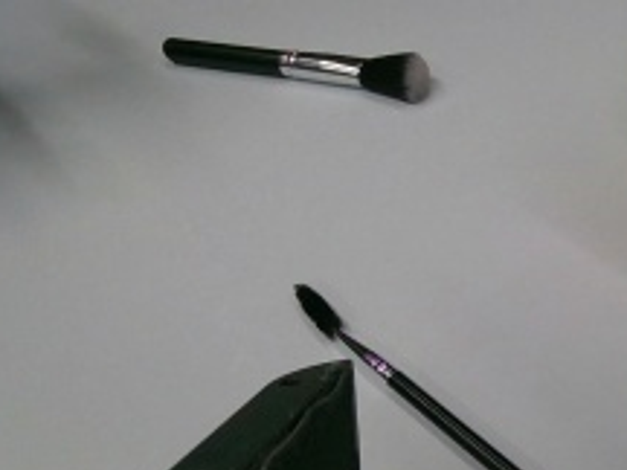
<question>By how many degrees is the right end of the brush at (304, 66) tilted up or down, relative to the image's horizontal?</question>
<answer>down by 6°</answer>
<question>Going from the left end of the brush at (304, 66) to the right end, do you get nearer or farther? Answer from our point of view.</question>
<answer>nearer</answer>
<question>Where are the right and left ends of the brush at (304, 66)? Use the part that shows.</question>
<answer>(428, 80) and (163, 50)</answer>
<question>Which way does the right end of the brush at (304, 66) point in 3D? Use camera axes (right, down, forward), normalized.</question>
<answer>[0.79, 0.15, -0.60]</answer>
